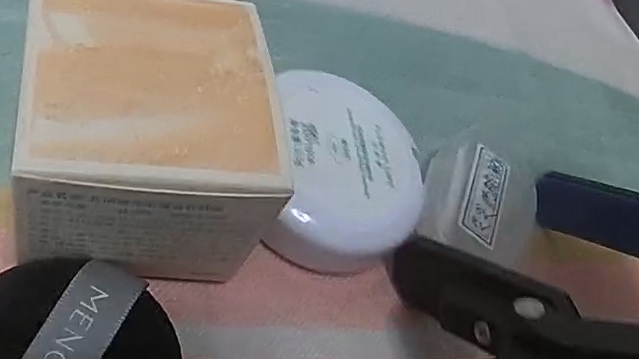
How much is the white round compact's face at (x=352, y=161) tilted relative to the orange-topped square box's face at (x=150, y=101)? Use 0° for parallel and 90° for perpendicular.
3 deg
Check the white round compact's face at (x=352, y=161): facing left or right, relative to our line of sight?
Right
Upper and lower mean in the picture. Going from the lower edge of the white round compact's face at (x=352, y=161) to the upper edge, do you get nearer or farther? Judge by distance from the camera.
Farther
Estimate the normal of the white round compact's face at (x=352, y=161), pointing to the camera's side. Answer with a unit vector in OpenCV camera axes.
x=0.37, y=-0.52, z=-0.77
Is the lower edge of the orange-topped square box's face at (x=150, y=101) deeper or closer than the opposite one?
Closer
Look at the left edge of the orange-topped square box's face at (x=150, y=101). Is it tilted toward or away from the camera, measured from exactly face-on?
Toward
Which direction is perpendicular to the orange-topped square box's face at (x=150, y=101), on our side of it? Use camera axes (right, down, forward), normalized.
x=0.40, y=-0.48, z=-0.78
